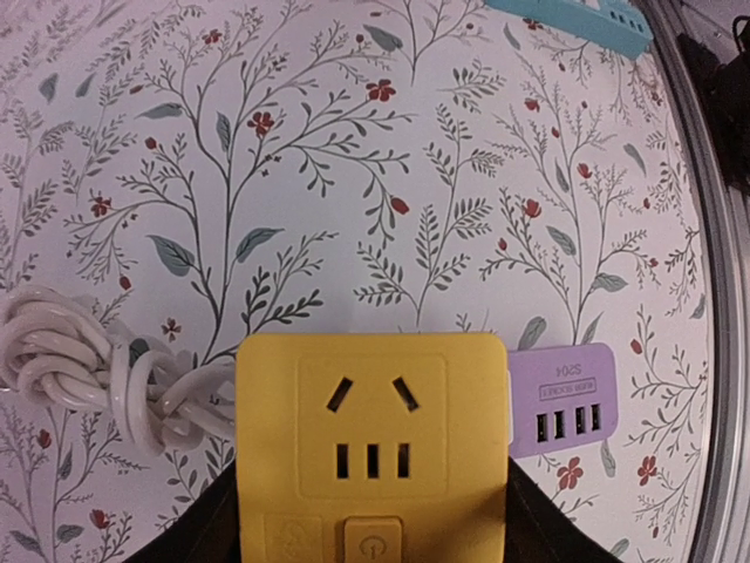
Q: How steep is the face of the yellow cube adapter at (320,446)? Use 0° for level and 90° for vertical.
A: 5°
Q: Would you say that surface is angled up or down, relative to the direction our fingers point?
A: up
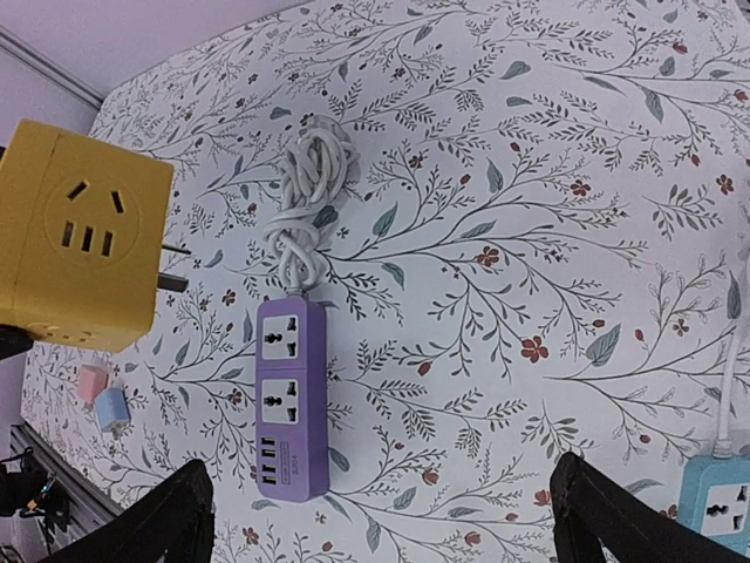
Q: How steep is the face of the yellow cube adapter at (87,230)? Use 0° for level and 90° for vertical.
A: 67°
